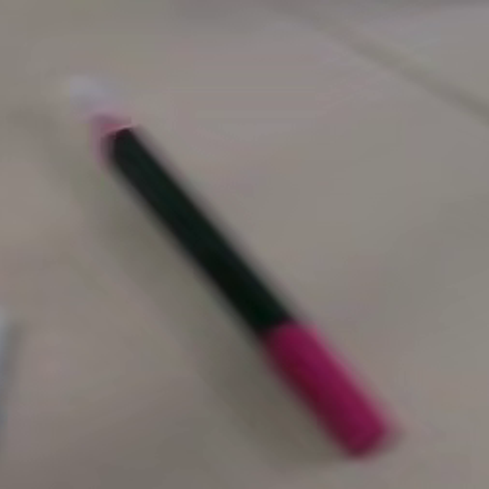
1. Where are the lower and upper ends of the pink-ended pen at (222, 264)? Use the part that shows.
(374, 448) and (70, 83)
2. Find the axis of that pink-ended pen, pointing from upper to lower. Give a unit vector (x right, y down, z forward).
[0.54, 0.63, -0.57]
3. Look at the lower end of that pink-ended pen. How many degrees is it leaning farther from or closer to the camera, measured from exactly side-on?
Closer to the camera by 38°
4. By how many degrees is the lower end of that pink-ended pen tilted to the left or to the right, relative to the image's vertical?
To the right by 40°
